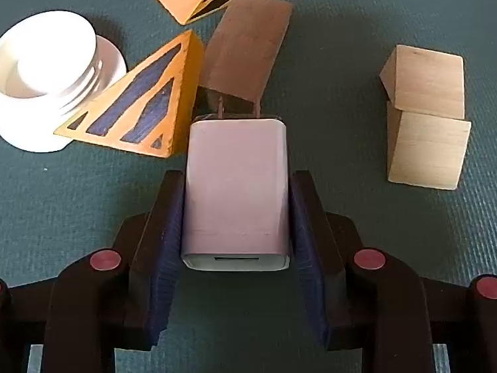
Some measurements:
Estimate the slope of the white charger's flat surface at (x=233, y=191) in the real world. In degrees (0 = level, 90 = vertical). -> 7 deg
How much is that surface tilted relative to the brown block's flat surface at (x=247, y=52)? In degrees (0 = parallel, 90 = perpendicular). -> 7 deg
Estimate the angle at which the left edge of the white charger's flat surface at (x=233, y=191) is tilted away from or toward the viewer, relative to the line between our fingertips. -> 3 deg away from the viewer
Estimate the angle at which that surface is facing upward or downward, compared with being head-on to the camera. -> 17 deg upward
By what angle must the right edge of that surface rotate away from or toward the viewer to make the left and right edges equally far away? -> turn it 3 deg away from the viewer
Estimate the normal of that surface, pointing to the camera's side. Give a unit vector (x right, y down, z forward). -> [-0.03, -0.31, -0.95]
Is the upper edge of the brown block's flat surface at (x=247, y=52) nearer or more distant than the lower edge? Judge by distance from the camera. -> more distant
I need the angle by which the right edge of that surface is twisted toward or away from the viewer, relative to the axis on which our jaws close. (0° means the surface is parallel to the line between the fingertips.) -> 3 deg away from the viewer
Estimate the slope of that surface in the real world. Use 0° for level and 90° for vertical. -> 3 deg
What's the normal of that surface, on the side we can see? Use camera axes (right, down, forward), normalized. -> [0.07, -0.38, -0.92]
